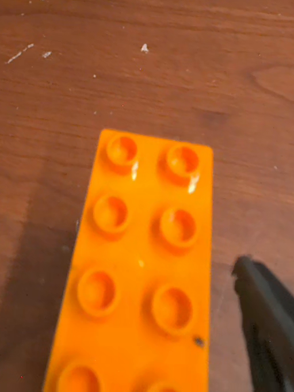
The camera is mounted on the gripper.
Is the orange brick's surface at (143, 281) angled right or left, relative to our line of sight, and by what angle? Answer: Right by 3°
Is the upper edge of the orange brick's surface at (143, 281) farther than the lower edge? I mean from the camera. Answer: Yes
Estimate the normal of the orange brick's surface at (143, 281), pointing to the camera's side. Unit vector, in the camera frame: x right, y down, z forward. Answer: (0.06, -0.41, -0.91)
